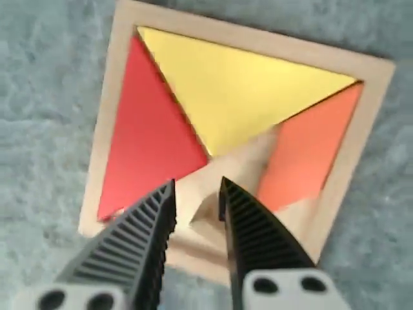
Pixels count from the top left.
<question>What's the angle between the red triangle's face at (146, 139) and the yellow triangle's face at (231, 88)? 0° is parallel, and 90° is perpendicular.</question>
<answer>0°</answer>
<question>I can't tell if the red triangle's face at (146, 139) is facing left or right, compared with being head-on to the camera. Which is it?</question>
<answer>left</answer>
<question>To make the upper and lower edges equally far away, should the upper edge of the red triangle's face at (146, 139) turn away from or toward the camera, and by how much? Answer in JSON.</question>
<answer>{"turn": "away", "degrees": 11}</answer>
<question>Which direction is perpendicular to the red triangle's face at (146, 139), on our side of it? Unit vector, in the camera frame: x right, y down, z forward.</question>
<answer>x=-0.13, y=0.22, z=-0.97</answer>
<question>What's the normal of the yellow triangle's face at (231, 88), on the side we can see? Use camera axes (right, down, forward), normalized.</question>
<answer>x=-0.14, y=0.23, z=-0.96</answer>
